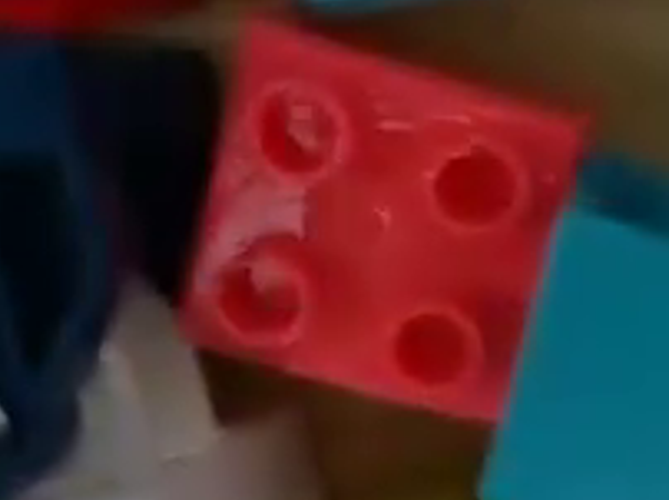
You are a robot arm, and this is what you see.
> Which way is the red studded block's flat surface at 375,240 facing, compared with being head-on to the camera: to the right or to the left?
Left
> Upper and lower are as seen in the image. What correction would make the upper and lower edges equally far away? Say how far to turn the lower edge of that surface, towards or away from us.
Turn it 9° towards us
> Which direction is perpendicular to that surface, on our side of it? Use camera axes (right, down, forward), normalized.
(-0.28, 0.16, -0.95)
